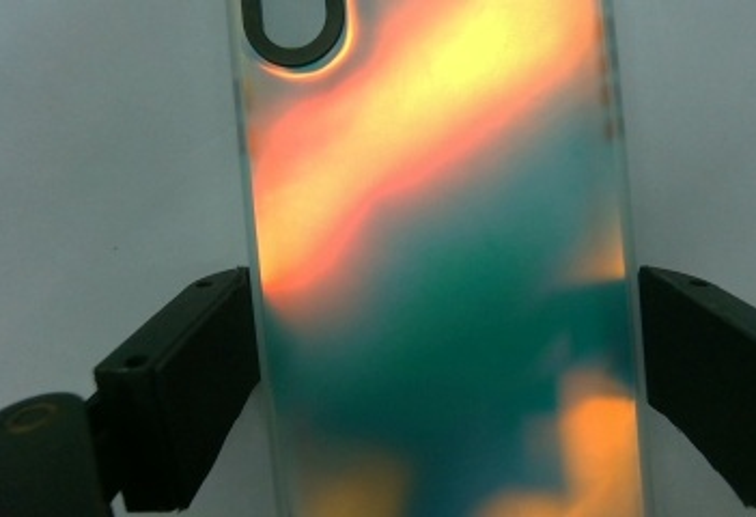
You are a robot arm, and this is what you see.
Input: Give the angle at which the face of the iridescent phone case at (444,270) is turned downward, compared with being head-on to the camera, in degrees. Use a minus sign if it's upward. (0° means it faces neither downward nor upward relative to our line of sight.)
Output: 2
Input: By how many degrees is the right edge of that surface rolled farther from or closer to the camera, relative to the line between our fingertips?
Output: closer by 2°
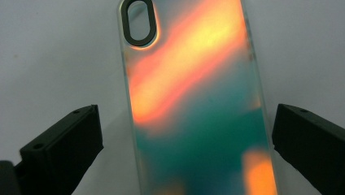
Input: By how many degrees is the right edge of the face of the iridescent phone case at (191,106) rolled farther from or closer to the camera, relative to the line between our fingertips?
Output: closer by 7°
